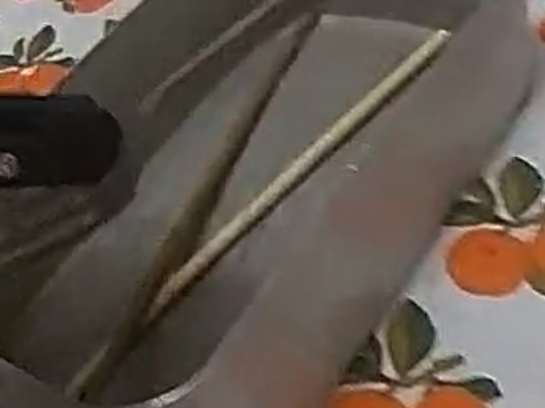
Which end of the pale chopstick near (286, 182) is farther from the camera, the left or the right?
The right end
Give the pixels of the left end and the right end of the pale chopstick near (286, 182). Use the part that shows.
(128, 334) and (450, 34)
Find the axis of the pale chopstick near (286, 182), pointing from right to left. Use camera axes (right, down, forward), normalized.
x=-0.69, y=0.64, z=-0.33
